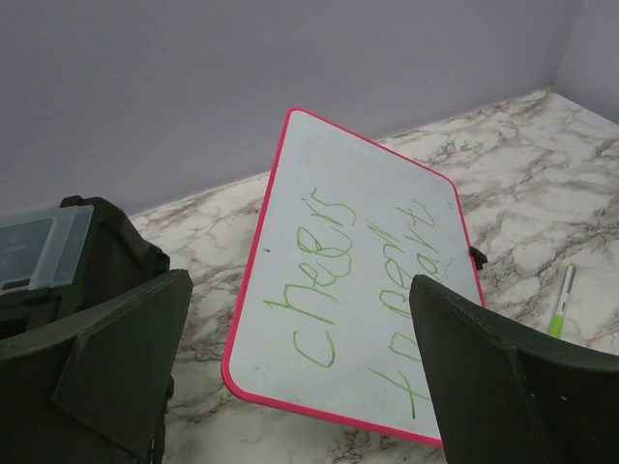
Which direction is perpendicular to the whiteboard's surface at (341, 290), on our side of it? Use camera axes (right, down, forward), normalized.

[0.42, -0.59, -0.69]

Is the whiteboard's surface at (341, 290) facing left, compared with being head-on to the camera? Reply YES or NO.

NO

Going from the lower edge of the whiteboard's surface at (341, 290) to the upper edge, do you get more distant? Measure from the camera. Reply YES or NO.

YES

